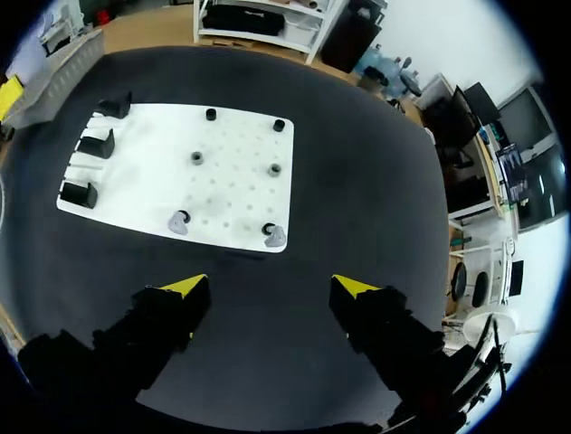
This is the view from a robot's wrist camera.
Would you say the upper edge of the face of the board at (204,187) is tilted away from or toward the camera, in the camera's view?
away
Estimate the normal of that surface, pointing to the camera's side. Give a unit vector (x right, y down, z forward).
x=0.30, y=-0.21, z=-0.93
